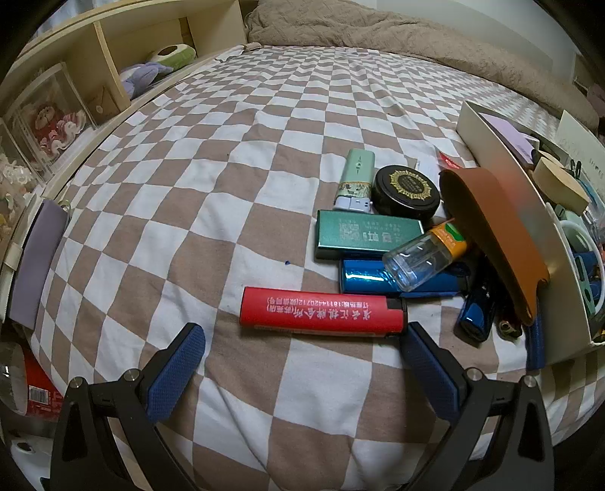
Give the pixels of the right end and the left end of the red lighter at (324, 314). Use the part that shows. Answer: (407, 319) and (241, 305)
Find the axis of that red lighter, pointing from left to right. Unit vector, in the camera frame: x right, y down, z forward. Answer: (1.00, 0.09, -0.04)
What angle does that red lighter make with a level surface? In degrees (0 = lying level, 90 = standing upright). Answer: 2°.
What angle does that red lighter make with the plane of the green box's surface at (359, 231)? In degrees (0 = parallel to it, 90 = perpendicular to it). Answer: 3°.
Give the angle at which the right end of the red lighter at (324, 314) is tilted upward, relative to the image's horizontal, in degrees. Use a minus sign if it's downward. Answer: -5
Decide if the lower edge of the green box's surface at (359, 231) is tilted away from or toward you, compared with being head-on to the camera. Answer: Toward.
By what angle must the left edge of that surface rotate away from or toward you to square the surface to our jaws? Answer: Turn it toward me by 3°.
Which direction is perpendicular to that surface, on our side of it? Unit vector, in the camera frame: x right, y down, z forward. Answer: (-0.03, -0.57, -0.82)
